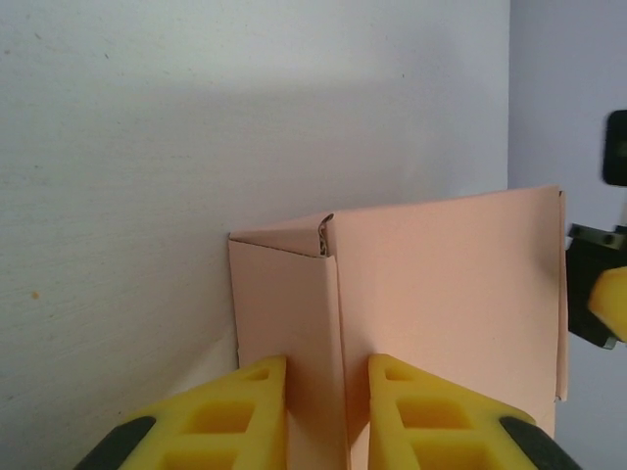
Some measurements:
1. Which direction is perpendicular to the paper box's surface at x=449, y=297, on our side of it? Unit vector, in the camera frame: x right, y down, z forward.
x=0.67, y=0.02, z=-0.74
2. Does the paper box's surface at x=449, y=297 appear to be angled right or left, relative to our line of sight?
Right.
